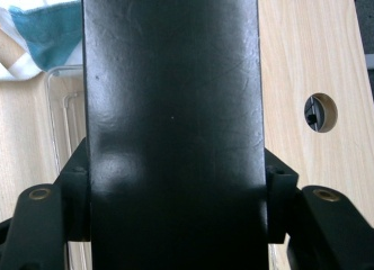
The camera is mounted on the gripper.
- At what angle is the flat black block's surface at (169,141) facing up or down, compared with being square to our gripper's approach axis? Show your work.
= Normal (right, down, forward): [0.17, -0.01, -0.99]
Fingers: [-0.17, -0.31, 0.94]
Result: Up by 18°.
